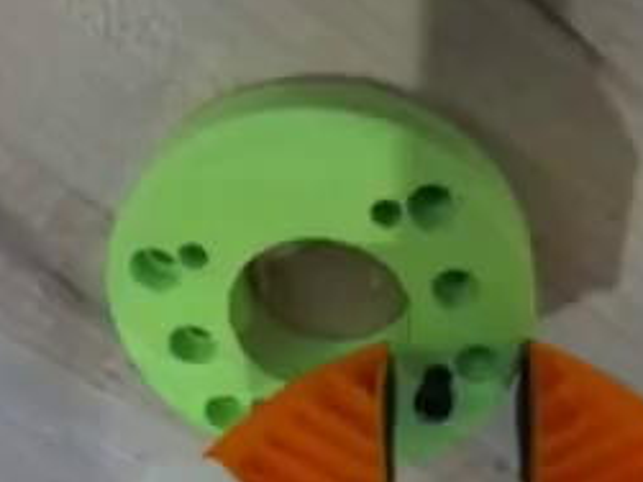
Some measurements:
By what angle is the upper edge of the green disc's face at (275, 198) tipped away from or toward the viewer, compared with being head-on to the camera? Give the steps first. Normal (right, down, forward): x=-0.13, y=0.47, z=-0.87
Result: 26° toward
